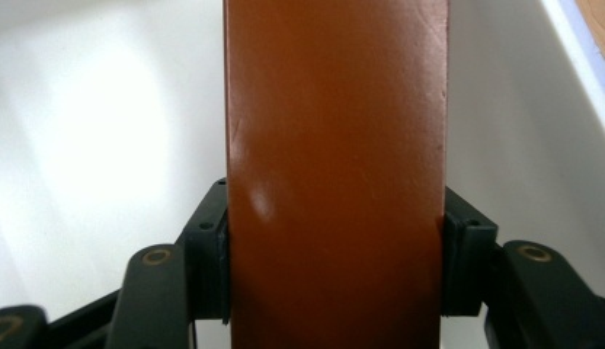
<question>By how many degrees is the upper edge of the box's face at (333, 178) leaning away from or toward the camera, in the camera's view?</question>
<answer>6 degrees toward</answer>
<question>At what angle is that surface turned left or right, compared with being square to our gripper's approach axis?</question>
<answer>1 degree left</answer>
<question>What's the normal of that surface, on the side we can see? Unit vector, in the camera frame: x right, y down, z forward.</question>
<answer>x=0.01, y=0.09, z=-1.00</answer>
